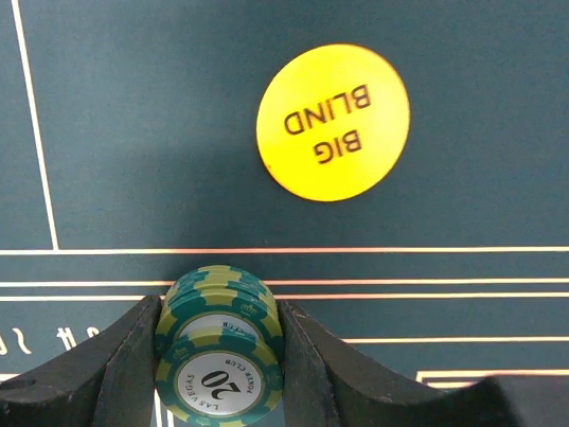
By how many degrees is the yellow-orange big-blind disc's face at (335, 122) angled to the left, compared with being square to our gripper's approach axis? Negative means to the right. 0
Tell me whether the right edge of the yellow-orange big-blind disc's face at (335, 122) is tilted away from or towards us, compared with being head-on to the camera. Away from us
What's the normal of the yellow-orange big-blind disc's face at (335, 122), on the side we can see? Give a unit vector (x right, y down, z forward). [0.13, 0.28, -0.95]
